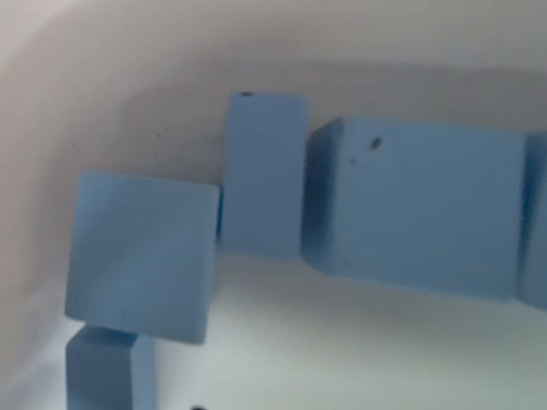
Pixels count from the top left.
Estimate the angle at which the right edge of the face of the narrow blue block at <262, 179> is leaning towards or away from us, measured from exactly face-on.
3 degrees away from us
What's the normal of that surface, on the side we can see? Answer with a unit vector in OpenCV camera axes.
x=0.07, y=0.03, z=-1.00
